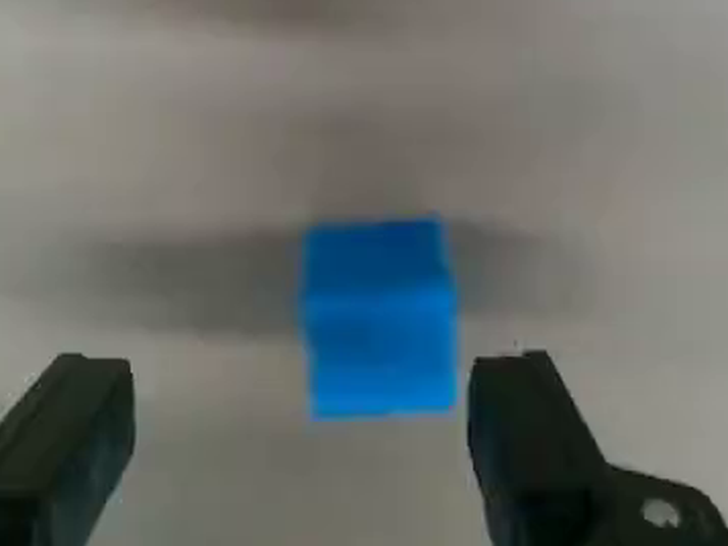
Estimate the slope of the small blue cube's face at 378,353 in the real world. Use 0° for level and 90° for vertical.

6 degrees

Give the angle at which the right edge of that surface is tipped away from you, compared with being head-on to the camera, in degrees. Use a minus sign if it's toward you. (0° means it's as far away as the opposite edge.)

2

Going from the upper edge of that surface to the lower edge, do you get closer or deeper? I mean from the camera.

Deeper

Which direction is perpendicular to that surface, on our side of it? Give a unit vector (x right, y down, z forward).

[0.02, 0.41, -0.91]

